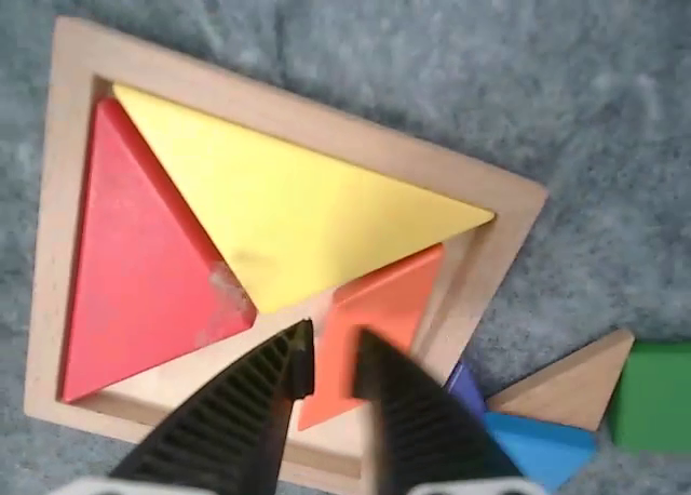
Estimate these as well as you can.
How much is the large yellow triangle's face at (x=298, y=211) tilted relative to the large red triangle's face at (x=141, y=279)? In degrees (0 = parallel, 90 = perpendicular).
3 degrees
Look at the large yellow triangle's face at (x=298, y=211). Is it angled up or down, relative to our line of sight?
down
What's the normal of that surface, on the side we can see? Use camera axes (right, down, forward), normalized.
[-0.01, 0.42, -0.91]
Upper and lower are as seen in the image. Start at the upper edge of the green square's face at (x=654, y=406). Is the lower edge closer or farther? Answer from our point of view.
farther
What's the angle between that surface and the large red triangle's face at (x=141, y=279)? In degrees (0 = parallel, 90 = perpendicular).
4 degrees
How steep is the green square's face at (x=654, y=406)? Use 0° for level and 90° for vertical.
6 degrees
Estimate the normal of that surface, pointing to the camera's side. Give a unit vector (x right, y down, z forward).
[-0.06, 0.33, -0.94]
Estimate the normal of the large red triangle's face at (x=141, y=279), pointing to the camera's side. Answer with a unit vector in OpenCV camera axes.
[-0.07, 0.40, -0.91]
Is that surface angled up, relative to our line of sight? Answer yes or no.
no
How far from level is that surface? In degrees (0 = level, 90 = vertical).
3 degrees
